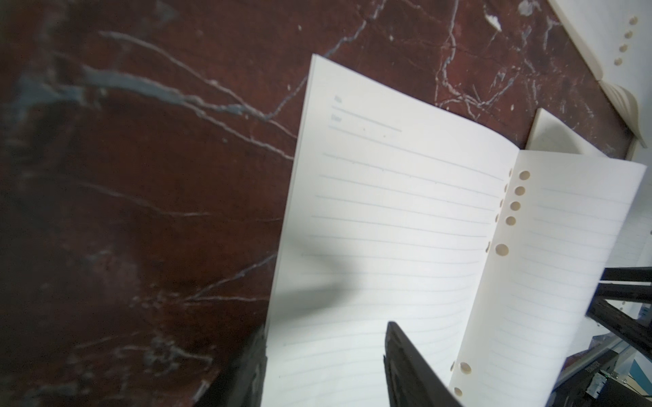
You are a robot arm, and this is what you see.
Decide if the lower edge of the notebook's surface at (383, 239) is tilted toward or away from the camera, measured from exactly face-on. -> Away from the camera
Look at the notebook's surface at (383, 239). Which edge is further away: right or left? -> The right edge
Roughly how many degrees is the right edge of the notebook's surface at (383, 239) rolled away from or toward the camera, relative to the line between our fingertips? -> Away from the camera by 25°
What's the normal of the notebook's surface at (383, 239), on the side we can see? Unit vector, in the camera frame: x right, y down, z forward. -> [0.42, 0.23, -0.88]
